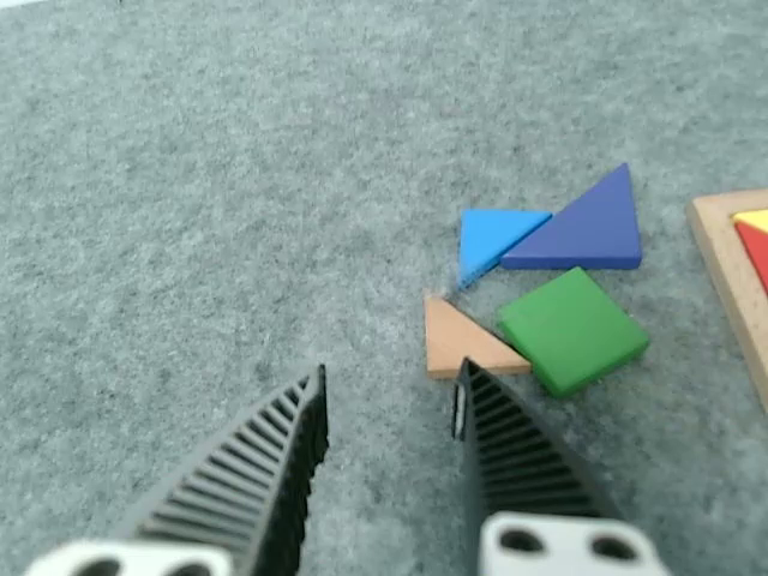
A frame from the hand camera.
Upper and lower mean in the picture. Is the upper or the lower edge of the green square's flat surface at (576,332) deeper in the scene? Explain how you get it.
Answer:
Normal (right, down, forward): (-0.09, -0.42, -0.90)
Result: Upper.
